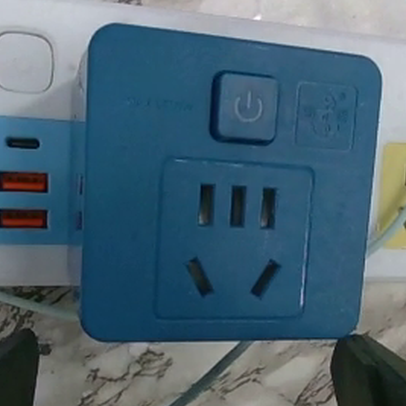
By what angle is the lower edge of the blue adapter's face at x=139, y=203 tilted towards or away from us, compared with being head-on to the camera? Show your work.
Normal (right, down, forward): [0.27, 0.06, -0.96]
Result: 3° away
